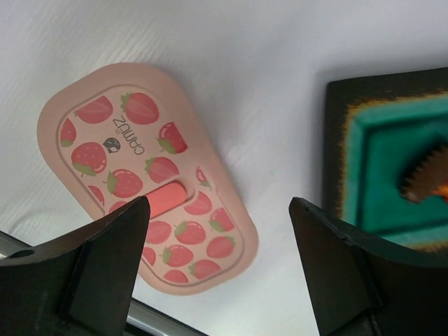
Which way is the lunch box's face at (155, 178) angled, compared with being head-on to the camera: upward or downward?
down

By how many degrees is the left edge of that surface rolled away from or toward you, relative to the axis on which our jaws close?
toward by 7 degrees

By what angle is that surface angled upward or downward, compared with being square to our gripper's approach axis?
up by 30 degrees

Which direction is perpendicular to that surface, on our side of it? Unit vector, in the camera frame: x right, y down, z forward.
x=0.11, y=0.32, z=-0.94

